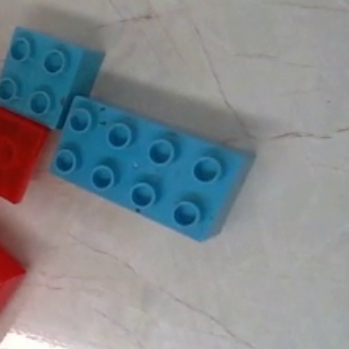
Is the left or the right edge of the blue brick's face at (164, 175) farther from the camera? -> The left edge.
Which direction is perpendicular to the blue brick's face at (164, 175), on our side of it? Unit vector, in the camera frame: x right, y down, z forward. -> (-0.30, 0.03, -0.95)
